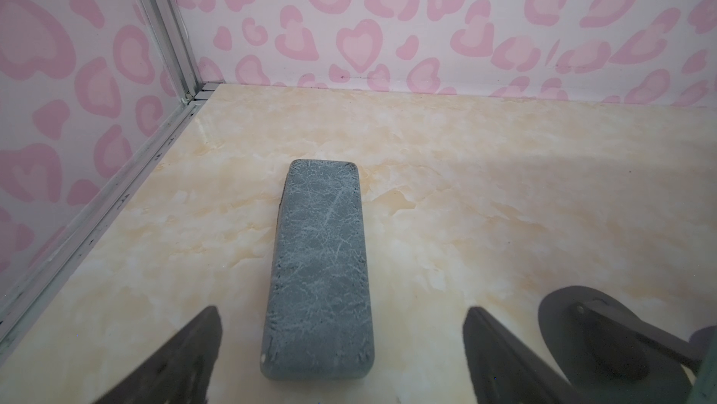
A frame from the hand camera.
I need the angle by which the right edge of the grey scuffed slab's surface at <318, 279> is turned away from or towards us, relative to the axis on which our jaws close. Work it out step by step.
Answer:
Normal (right, down, forward): x=0.17, y=-0.63, z=-0.76
Line between the fingertips: x=1.00, y=-0.01, z=0.08
Result: 7 degrees away.
